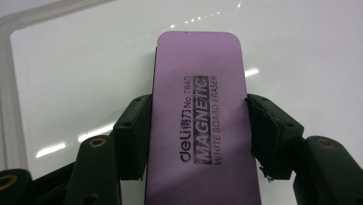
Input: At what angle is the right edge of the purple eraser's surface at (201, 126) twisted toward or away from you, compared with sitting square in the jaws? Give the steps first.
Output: Normal (right, down, forward): x=0.03, y=-0.37, z=-0.93
Line between the fingertips: x=1.00, y=0.00, z=0.00
Result: 2° away
